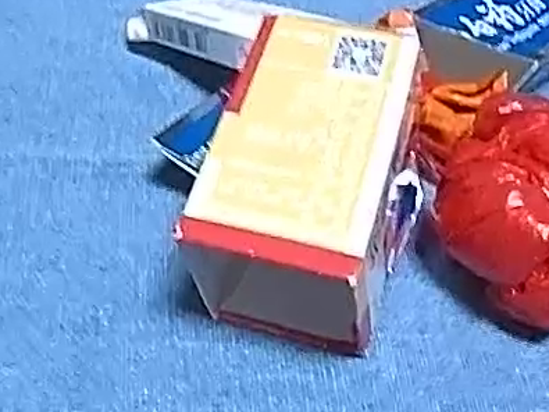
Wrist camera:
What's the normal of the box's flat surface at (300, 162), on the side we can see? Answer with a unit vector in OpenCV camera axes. x=-0.05, y=-0.51, z=-0.86
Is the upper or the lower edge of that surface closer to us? lower
